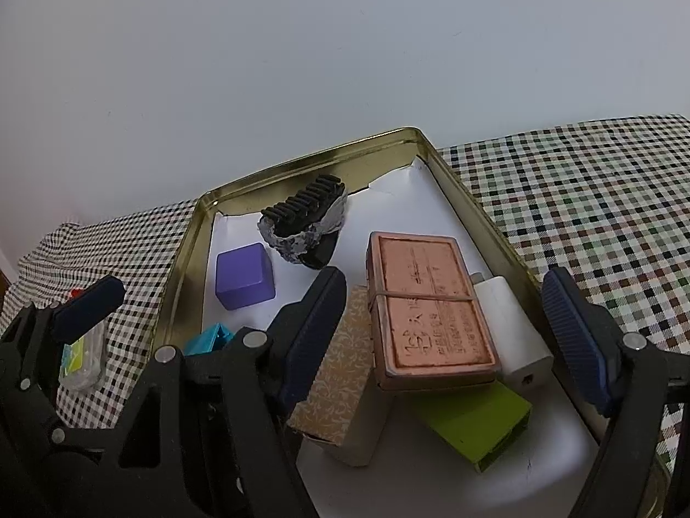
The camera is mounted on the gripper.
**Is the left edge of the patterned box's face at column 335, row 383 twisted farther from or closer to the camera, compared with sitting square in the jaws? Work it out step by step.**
Normal (right, down, forward): [-0.31, -0.69, -0.65]
Line between the fingertips: [0.96, 0.03, -0.28]
Result: Farther.

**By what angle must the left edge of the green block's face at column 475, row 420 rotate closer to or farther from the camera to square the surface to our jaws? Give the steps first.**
Normal (right, down, forward): [-0.31, -0.65, -0.69]
Line between the fingertips: [0.96, 0.03, -0.28]
Result: Turn it 7° closer to the camera.

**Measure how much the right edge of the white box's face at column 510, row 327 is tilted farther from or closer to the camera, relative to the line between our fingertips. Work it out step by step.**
Normal (right, down, forward): [-0.32, -0.68, -0.66]
Line between the fingertips: [0.96, 0.03, -0.28]
Result: 9° closer.

